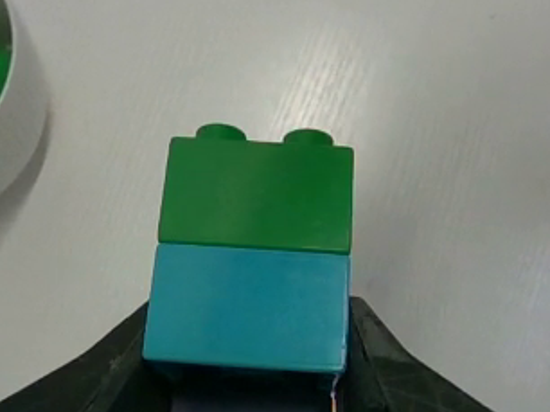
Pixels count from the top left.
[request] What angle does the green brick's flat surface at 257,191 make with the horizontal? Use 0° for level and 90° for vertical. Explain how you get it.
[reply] Normal (right, down, forward): (-0.01, -0.41, -0.91)
Up: (0.06, -0.25, -0.97)
Result: 10 degrees
